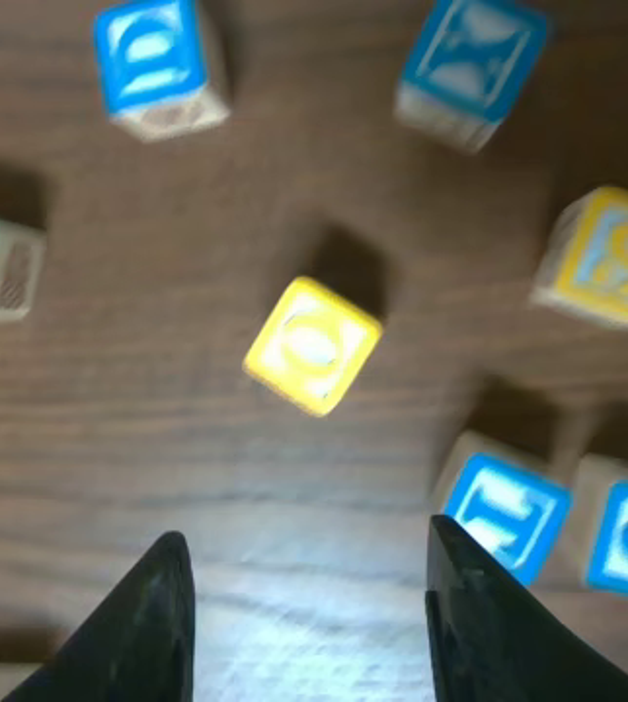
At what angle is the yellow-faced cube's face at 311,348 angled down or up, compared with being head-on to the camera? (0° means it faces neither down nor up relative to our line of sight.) Down by 4°
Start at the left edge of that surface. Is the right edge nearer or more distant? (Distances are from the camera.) Nearer
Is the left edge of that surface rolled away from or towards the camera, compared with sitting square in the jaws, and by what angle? Away from the camera by 10°
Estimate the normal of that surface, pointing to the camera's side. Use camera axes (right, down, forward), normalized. (-0.14, 0.07, -0.99)
